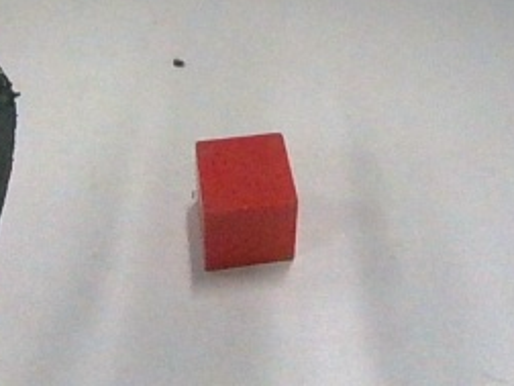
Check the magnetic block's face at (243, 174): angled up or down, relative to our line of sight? up
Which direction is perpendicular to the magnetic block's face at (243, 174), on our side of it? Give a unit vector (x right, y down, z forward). (0.01, -0.65, -0.76)
